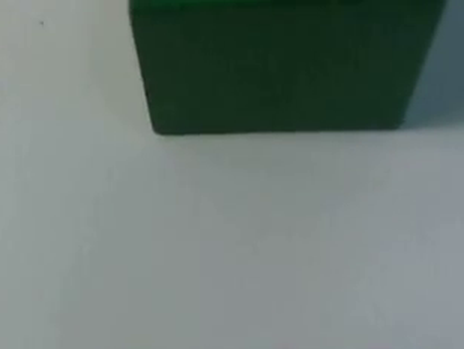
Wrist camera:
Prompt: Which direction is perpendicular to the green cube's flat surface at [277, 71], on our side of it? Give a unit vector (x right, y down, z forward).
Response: x=-0.04, y=0.92, z=-0.39

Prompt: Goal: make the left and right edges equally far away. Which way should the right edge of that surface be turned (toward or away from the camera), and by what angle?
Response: Turn it away from the camera by 2°

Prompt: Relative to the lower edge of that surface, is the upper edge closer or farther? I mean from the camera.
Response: Closer

